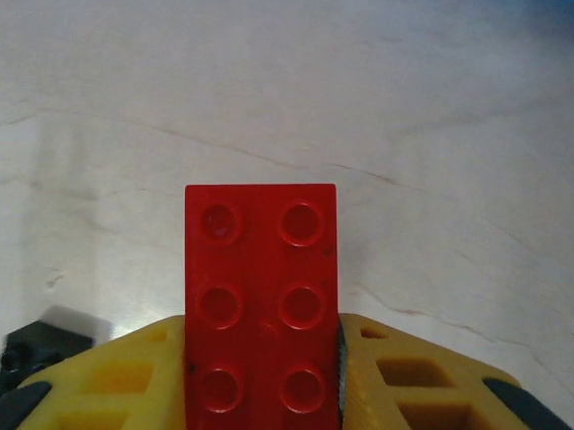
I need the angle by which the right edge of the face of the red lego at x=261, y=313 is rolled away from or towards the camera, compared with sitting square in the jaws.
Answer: 1 degree towards the camera.
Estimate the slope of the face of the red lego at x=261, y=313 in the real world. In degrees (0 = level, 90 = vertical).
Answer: 8 degrees.
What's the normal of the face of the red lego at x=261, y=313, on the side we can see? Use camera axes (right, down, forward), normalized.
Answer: x=0.04, y=-0.01, z=-1.00
